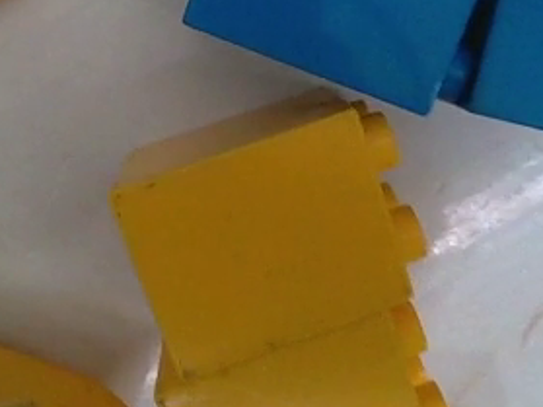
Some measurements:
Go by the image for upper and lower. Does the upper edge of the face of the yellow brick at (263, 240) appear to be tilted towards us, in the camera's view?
yes
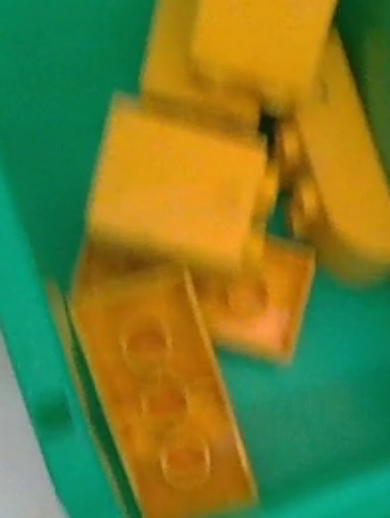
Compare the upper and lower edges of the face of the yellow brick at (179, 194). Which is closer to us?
lower
